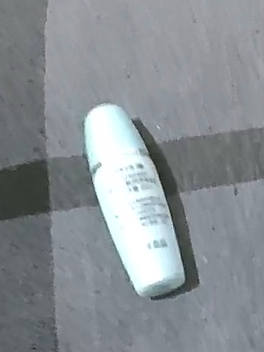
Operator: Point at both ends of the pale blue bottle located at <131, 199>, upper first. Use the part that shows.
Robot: <99, 104> and <164, 295>
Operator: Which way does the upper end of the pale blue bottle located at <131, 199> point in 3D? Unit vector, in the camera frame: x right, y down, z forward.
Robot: (-0.29, -0.82, 0.50)
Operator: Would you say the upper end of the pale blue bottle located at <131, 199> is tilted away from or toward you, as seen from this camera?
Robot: away from me
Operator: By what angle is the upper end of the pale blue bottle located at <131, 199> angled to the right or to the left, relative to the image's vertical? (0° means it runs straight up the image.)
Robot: to the left by 19 deg
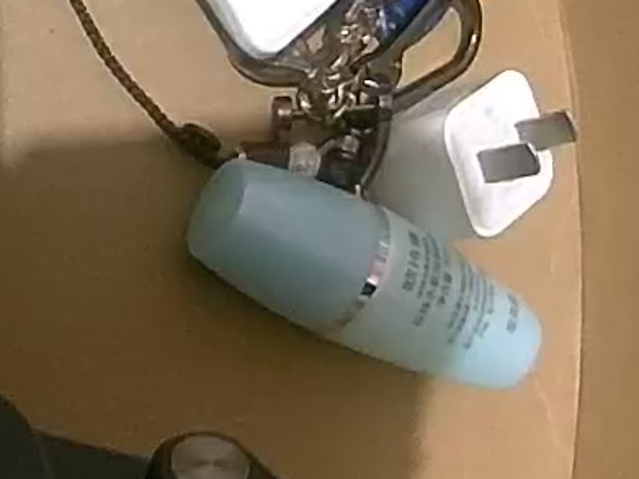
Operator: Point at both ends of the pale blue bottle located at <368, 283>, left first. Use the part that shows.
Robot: <198, 197> and <535, 367>
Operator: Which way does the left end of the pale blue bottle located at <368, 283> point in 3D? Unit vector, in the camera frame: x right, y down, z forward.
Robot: (-0.79, -0.40, -0.46)
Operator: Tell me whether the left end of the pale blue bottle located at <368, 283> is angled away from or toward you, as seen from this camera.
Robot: toward me
